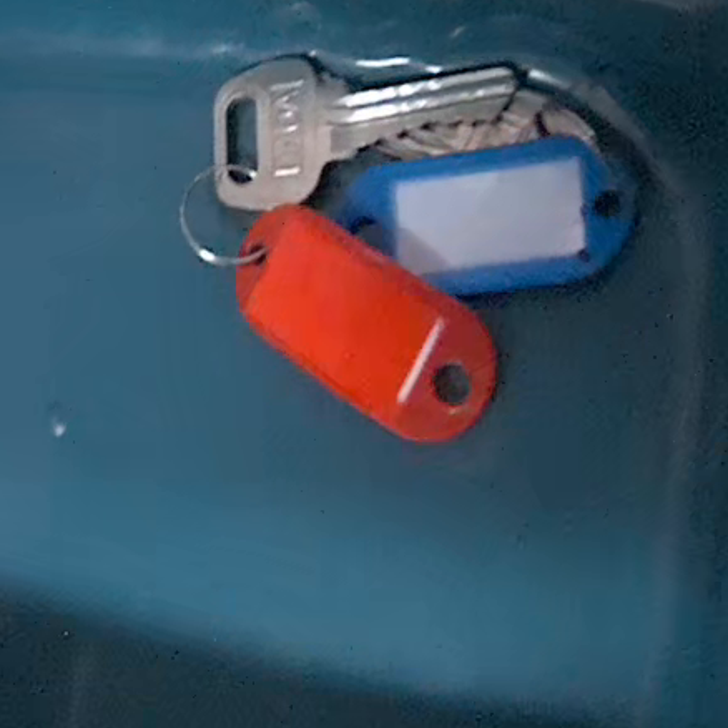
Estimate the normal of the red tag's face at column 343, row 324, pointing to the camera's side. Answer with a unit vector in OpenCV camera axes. [-0.28, -0.02, -0.96]
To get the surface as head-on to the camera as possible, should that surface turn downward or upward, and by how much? Turn it down by 3 degrees
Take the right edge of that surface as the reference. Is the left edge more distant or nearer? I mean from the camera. More distant
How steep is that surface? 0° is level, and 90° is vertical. 7 degrees
